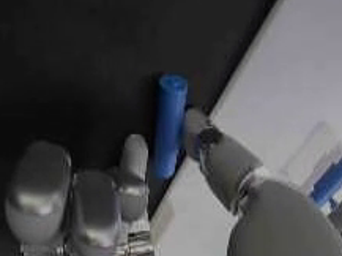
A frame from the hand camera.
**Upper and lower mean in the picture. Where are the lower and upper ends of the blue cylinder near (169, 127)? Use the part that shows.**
(164, 178) and (175, 75)

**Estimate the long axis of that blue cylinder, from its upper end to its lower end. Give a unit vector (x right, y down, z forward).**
x=-0.10, y=0.79, z=0.60

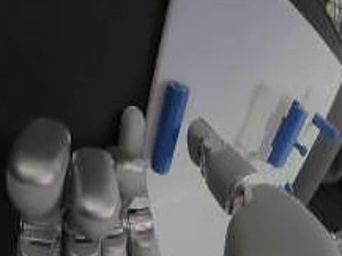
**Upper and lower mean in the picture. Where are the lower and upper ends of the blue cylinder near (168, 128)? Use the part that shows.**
(158, 173) and (179, 83)

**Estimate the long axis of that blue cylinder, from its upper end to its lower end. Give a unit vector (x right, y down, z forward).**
x=-0.26, y=0.88, z=0.40

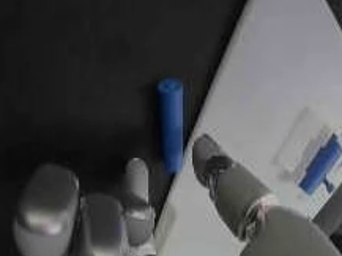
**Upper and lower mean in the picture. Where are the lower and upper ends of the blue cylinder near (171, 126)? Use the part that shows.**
(172, 173) and (171, 79)

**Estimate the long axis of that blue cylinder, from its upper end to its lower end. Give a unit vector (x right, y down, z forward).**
x=0.02, y=0.82, z=0.57

